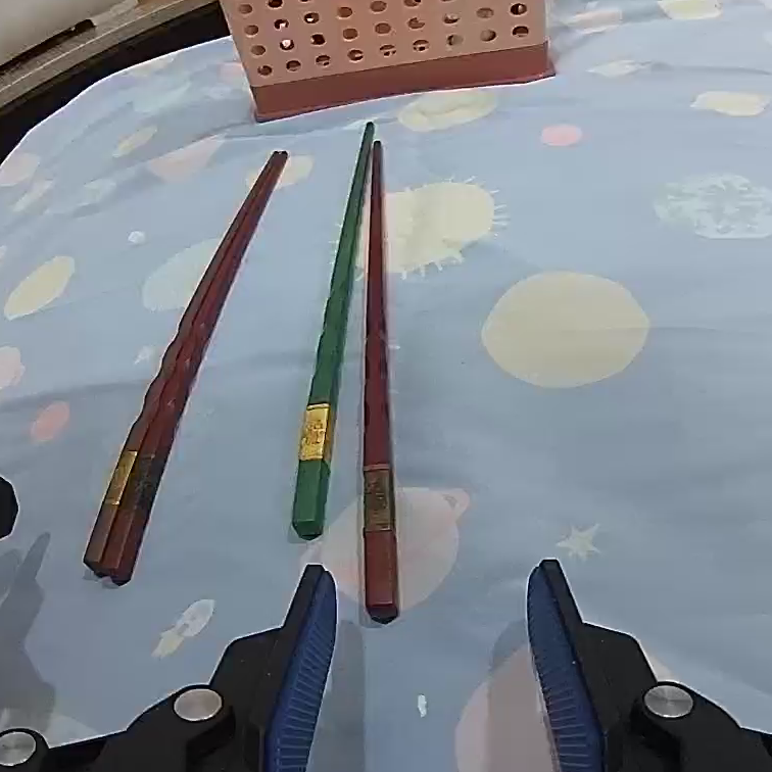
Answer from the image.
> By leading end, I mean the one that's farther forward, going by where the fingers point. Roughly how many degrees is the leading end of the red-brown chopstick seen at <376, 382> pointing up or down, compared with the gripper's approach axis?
up by 35 degrees
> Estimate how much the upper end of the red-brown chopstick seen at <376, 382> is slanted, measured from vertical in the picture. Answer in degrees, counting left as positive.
1
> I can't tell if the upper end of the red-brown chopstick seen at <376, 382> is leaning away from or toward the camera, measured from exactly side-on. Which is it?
away
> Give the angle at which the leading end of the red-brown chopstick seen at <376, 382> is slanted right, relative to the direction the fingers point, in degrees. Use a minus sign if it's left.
-5
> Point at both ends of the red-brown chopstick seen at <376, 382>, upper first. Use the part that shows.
<377, 142> and <381, 622>
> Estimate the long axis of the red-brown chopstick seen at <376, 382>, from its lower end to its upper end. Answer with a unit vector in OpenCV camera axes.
[-0.02, -0.71, 0.70]
